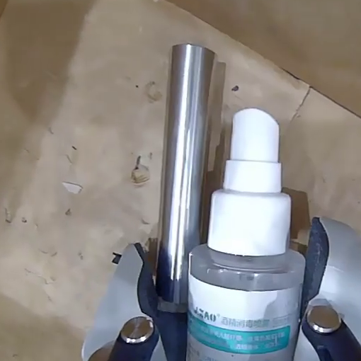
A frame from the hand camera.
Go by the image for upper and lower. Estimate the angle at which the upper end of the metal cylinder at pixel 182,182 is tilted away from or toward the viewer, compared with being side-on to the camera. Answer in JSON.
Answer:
{"direction": "toward", "degrees": 4}
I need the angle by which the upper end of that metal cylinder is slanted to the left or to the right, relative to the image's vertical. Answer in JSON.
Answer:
{"direction": "right", "degrees": 5}
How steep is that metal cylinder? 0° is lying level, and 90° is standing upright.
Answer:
0°
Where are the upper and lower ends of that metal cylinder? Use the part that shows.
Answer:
194,45 and 171,310
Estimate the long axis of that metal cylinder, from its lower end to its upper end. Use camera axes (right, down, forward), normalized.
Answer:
(0.10, -0.99, -0.06)
